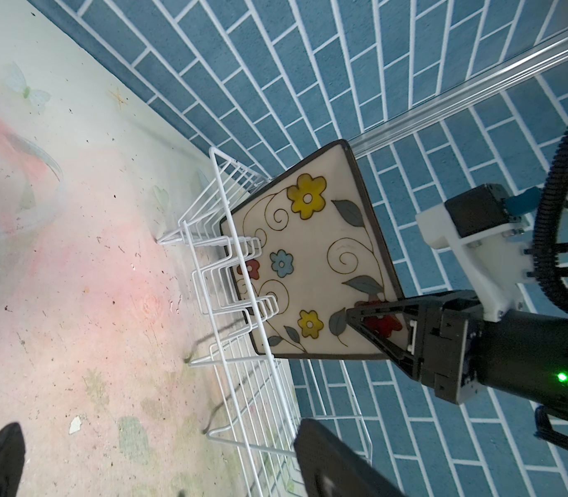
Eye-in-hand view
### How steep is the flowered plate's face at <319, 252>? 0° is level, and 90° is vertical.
74 degrees.

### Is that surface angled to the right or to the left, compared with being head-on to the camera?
To the left.

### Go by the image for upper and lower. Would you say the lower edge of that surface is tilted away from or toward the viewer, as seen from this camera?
Away from the viewer.

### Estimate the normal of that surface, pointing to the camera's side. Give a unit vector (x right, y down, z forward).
(-0.48, 0.14, -0.87)

